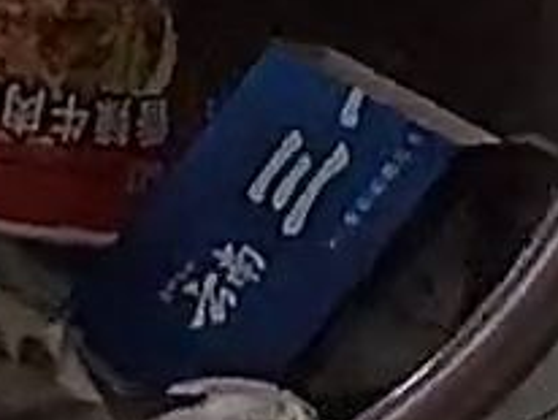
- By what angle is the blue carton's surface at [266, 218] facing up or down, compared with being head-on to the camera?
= 4 degrees down
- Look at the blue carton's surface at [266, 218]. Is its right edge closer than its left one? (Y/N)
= Y
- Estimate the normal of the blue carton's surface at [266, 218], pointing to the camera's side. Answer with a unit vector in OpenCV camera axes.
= (-0.22, 0.07, -0.97)
